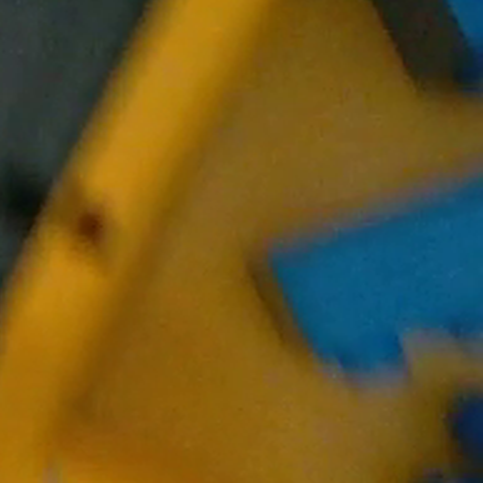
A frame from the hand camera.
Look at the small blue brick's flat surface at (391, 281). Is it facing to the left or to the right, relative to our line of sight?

Right.

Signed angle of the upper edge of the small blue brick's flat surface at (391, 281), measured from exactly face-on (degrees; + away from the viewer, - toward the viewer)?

0

